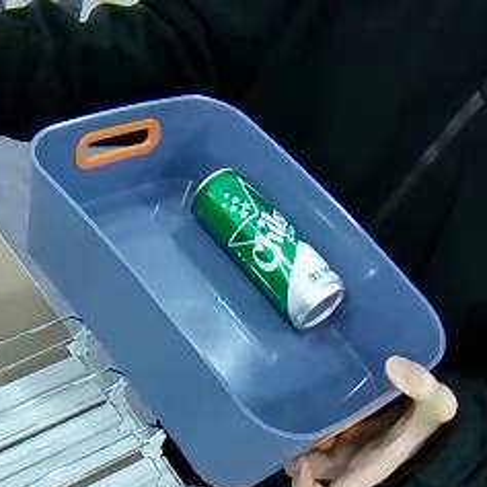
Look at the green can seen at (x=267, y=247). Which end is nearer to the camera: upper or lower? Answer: lower
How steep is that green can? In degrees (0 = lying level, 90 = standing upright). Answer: 0°
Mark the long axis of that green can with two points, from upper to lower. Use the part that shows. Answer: (x=202, y=181) and (x=329, y=316)
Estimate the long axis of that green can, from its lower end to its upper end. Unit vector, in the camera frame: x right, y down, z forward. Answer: (-0.63, -0.68, 0.38)
